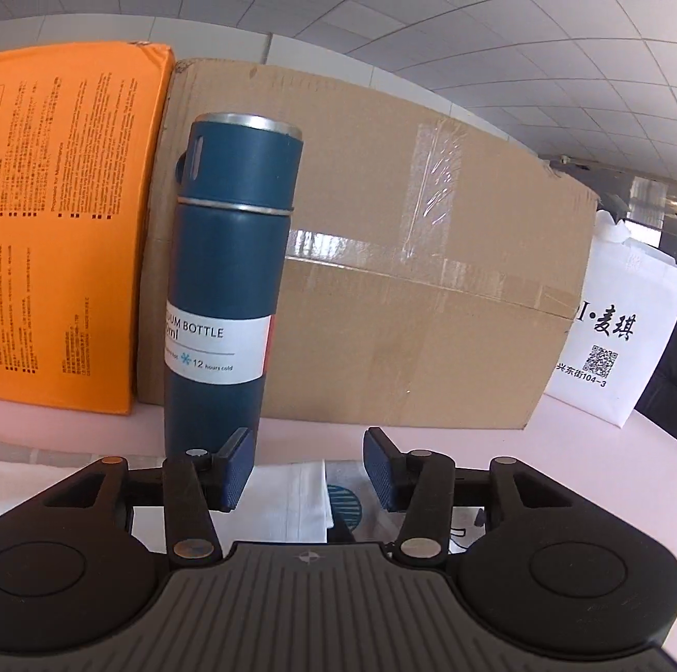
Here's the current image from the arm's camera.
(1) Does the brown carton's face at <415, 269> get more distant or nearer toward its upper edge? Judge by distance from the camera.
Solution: Nearer.
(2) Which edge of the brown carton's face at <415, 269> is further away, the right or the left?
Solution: Right.
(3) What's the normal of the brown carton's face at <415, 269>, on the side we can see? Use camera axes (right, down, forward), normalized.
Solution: [0.25, 0.35, -0.90]
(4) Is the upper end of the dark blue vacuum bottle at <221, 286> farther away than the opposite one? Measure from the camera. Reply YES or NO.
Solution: NO
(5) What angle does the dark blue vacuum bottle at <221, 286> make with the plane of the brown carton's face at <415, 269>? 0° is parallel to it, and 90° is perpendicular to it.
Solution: 1°.
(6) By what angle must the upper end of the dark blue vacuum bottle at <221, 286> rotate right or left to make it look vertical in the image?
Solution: Turn it left by 7°.
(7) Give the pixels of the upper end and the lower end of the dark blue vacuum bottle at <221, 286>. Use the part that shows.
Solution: <247, 114> and <207, 460>
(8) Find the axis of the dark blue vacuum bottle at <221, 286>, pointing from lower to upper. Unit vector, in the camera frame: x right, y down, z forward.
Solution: [0.20, -0.92, -0.33]
